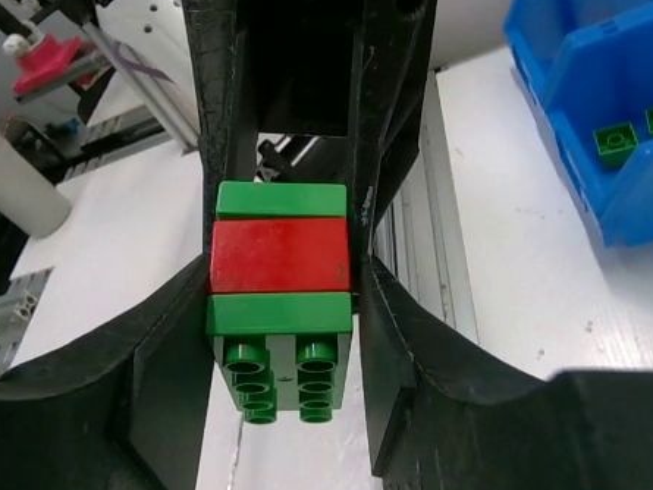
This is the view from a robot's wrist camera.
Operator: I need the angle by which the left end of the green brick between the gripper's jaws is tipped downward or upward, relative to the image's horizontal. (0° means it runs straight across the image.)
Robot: Down by 1 degree.
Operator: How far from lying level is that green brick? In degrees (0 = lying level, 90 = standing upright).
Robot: 25 degrees.
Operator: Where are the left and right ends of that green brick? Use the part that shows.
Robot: 216,202 and 345,199
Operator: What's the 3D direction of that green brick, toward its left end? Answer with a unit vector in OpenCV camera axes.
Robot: x=-1.00, y=0.03, z=-0.04
